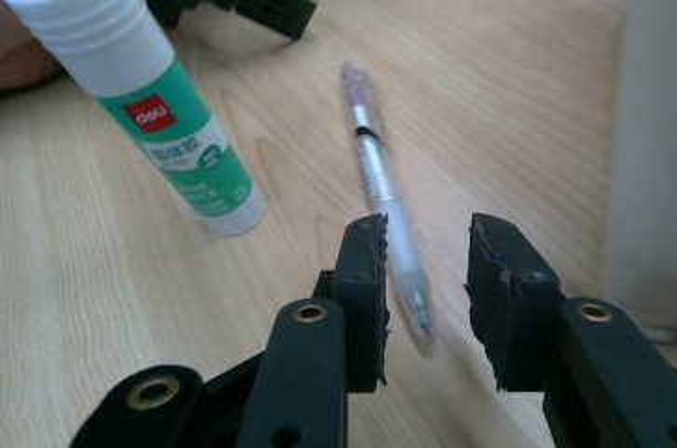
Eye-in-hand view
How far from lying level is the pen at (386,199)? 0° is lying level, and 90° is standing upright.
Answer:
4°
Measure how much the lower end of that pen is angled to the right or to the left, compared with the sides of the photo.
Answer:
16° right
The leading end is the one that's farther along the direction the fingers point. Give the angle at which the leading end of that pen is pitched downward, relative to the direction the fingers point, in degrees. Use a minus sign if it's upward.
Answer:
-41
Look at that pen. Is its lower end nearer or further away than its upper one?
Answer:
Nearer
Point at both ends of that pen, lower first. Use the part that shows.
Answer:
(425,331) and (345,62)
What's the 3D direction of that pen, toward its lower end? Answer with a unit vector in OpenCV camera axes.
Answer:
(0.18, 0.83, -0.52)
